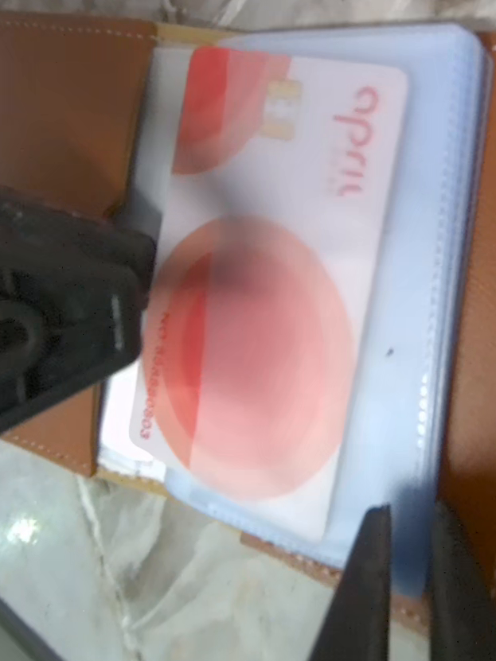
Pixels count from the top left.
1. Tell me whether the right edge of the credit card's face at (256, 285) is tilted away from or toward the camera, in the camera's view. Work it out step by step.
Normal (right, down, forward): [-0.65, 0.11, -0.75]
Result: Toward.
